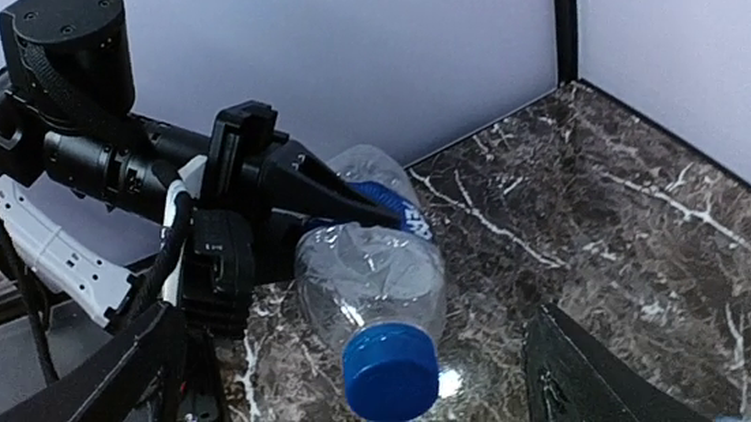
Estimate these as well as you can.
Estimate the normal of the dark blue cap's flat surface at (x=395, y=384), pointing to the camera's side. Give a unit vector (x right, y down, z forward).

(0.04, 0.25, -0.97)

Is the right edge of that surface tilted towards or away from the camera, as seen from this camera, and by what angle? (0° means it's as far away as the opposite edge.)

6° away from the camera

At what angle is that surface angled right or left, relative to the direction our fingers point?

0°

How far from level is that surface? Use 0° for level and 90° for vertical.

59°

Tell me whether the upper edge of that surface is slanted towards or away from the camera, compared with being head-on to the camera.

towards the camera

